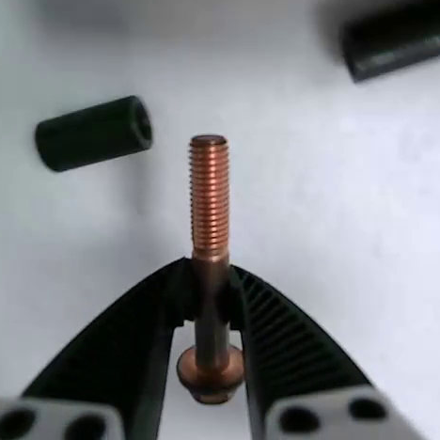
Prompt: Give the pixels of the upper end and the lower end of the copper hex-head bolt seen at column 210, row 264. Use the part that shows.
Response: column 208, row 135 and column 212, row 403

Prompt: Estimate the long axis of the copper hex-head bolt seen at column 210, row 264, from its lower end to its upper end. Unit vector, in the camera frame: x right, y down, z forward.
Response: x=0.00, y=-0.93, z=-0.37

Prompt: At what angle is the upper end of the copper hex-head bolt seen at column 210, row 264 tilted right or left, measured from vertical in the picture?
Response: left by 1 degree

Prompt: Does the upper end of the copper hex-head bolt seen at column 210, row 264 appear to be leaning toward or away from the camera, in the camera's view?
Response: toward

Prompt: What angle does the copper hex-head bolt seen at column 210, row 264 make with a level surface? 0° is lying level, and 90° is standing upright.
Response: 7 degrees

